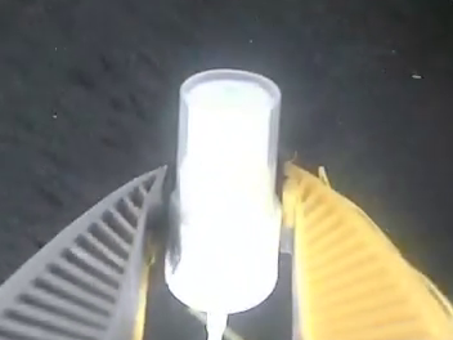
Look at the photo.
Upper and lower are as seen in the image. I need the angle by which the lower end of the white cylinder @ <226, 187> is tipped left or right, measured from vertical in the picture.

1° left

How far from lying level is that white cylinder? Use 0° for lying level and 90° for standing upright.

15°

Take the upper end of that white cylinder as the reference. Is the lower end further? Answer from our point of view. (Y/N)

Y

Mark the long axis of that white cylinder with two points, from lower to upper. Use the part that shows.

<224, 313> and <228, 70>

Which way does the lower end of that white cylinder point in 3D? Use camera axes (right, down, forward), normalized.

[-0.01, 0.97, 0.24]

